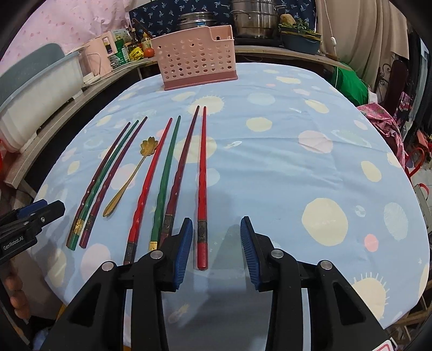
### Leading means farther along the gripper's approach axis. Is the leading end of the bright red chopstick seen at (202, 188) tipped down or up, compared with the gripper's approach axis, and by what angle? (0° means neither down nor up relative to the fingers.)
up by 36 degrees

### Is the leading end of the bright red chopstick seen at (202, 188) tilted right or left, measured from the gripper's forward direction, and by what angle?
left by 3 degrees

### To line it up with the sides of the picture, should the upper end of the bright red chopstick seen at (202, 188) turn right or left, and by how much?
turn it left by 1 degree

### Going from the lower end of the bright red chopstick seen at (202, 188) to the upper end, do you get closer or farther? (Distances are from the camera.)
farther

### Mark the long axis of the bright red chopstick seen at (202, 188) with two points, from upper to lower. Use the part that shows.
(205, 106) and (202, 270)

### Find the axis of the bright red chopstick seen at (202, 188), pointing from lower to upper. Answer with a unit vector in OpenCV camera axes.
(-0.04, -0.76, 0.65)

